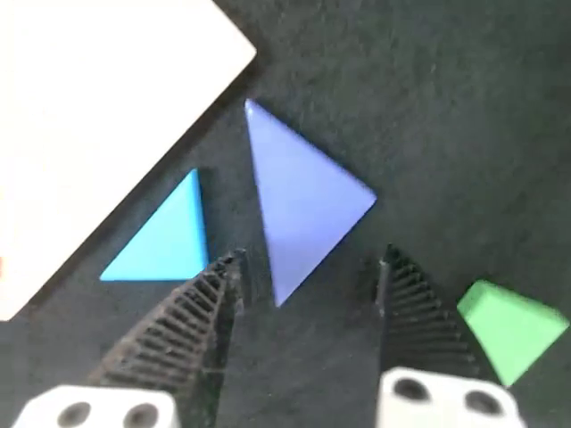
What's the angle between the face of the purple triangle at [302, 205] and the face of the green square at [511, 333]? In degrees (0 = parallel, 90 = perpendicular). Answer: 1 degree
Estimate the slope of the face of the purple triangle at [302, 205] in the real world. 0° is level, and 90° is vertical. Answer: 2 degrees
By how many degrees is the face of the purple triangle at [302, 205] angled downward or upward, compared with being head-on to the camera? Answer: Downward by 23 degrees
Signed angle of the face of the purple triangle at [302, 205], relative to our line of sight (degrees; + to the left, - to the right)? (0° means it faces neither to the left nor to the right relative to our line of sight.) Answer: -2
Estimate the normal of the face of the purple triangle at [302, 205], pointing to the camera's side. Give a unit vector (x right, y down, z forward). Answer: (0.00, 0.41, -0.91)
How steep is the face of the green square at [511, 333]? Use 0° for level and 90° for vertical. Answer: 1 degree
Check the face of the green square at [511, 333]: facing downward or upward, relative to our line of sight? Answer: Downward
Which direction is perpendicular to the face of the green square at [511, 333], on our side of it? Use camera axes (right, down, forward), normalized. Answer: (0.02, 0.43, -0.90)
